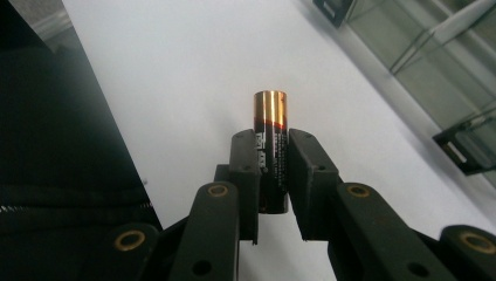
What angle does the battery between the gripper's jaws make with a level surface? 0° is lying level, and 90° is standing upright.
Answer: 12 degrees.
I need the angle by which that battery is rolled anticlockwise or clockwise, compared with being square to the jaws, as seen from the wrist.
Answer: 2 degrees anticlockwise.
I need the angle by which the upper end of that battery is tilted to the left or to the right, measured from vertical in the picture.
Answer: 2 degrees to the left.
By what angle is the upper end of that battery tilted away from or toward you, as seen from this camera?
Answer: 0 degrees.
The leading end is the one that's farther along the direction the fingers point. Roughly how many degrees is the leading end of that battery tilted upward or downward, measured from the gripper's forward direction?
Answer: 69 degrees upward.
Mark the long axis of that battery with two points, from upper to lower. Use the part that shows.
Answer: (269, 90) and (274, 213)
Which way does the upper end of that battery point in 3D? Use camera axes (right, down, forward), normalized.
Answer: [-0.03, -1.00, 0.05]
